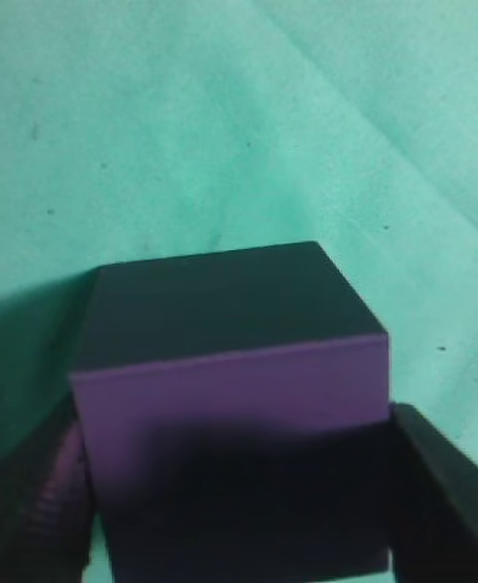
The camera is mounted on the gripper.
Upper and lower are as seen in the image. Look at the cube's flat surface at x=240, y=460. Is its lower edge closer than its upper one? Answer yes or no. no
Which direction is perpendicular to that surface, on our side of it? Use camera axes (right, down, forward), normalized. (0.10, 0.36, -0.93)
